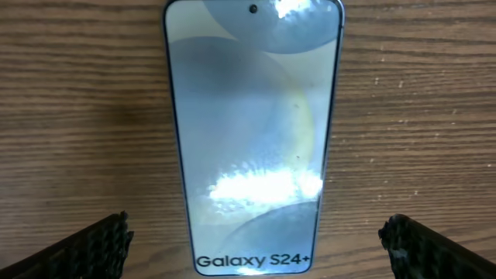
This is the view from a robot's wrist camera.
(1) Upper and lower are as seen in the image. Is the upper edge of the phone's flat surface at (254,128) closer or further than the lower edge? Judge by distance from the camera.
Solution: closer
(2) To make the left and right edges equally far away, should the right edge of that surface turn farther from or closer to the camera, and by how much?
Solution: turn it closer to the camera by 3 deg
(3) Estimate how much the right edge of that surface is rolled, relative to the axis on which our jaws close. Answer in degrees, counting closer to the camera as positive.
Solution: -2
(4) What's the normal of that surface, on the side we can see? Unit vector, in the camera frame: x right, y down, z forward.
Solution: (0.02, 0.38, -0.92)
